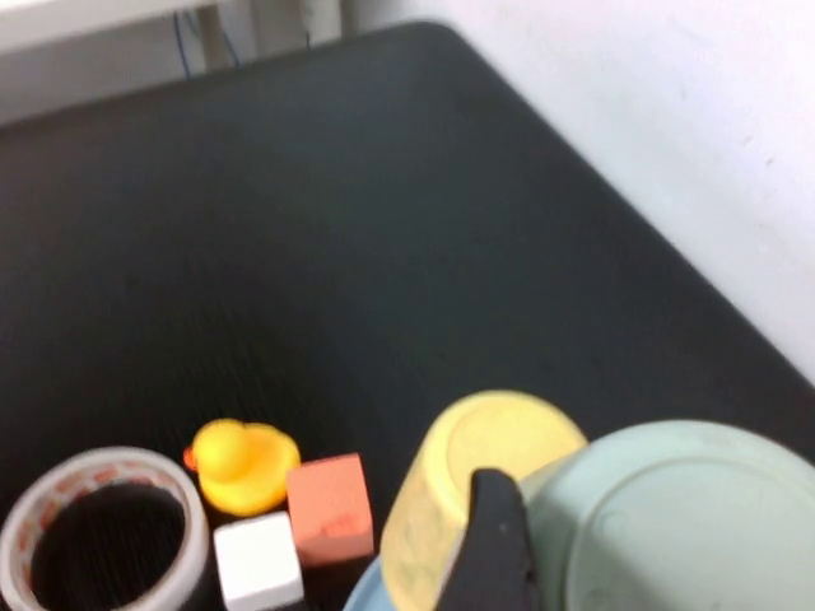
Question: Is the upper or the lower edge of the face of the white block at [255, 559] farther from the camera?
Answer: Upper.

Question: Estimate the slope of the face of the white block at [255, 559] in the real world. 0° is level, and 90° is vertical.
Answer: 1°.

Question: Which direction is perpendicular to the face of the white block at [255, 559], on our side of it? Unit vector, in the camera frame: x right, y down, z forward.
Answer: [0.03, -0.65, -0.76]

